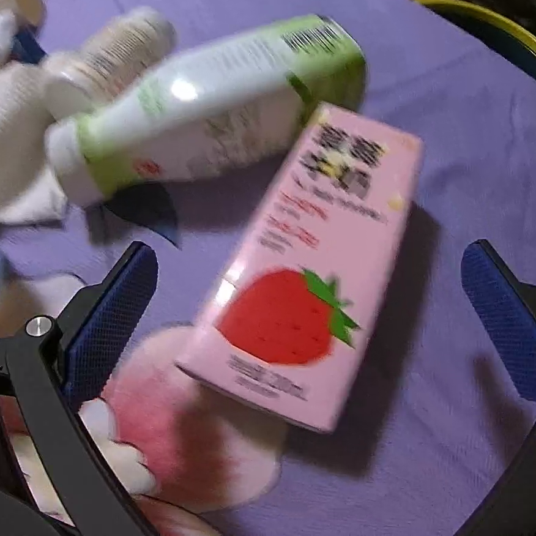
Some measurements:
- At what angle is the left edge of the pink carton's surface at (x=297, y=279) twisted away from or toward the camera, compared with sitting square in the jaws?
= toward by 6 deg
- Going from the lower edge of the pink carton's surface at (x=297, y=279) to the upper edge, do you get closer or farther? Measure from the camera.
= farther
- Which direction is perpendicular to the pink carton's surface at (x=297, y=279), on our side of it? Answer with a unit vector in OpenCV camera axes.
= [0.03, -0.37, -0.93]
